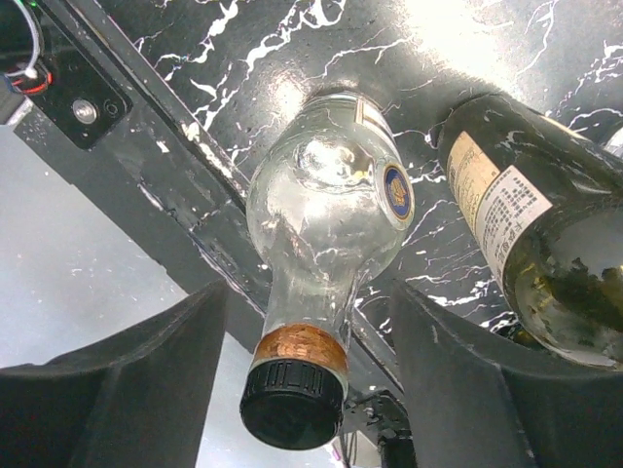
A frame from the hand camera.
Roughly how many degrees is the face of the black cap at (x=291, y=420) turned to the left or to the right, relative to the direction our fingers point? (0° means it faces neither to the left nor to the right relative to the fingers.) To the left by 6 deg
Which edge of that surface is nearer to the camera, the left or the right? The right edge
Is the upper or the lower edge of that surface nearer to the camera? The upper edge
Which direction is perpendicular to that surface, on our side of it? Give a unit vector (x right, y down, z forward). x=-0.09, y=0.46, z=-0.88
